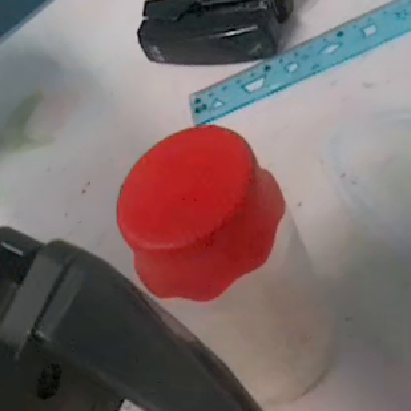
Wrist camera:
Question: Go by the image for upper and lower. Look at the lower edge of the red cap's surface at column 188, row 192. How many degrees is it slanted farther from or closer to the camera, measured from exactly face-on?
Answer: 40° closer

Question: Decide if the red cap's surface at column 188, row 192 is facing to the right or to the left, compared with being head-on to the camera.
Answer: left

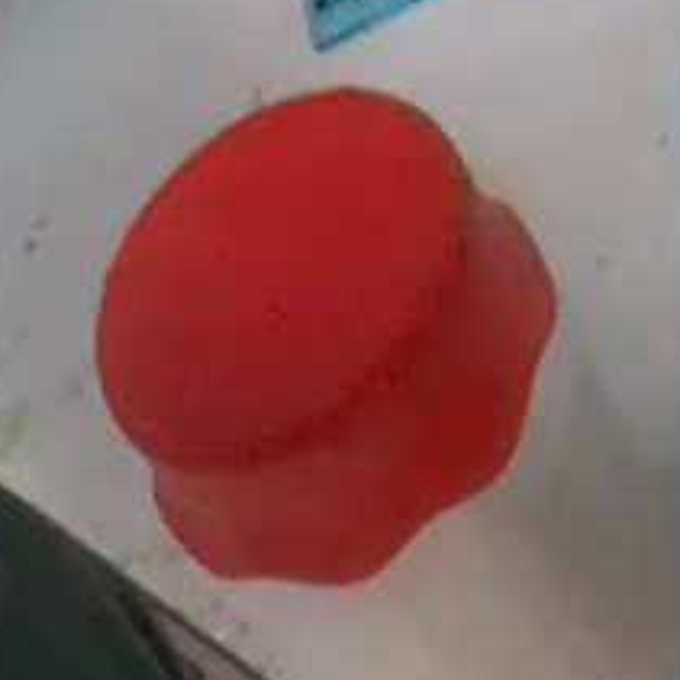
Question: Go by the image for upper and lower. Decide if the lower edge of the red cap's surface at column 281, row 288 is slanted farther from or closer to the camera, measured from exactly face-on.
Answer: closer

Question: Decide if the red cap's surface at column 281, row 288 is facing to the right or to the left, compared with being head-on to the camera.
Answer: left

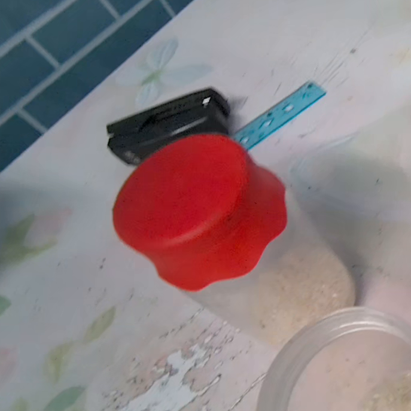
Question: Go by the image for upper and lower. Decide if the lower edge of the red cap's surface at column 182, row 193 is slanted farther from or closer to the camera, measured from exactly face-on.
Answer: closer

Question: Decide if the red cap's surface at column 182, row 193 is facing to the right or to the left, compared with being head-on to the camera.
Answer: left

